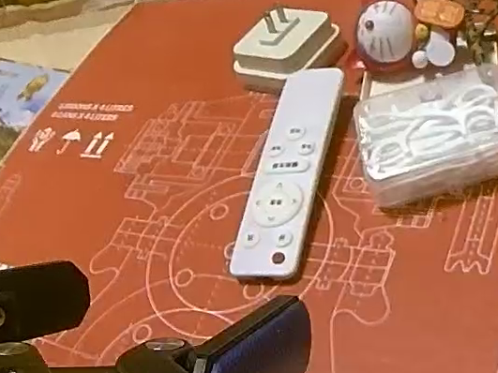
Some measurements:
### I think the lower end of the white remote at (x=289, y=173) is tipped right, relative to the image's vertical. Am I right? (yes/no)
no

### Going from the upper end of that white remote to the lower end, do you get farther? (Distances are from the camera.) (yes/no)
no

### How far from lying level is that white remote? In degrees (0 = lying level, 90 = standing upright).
5 degrees

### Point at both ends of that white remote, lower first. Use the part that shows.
(x=263, y=284) and (x=319, y=62)

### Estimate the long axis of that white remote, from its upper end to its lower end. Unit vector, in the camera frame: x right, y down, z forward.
(-0.24, 0.81, -0.54)

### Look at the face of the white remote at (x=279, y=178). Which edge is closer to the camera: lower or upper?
lower

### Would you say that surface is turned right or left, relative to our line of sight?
left

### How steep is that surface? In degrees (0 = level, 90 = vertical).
5 degrees

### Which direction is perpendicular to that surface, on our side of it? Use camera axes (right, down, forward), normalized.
(-0.41, -0.58, -0.70)

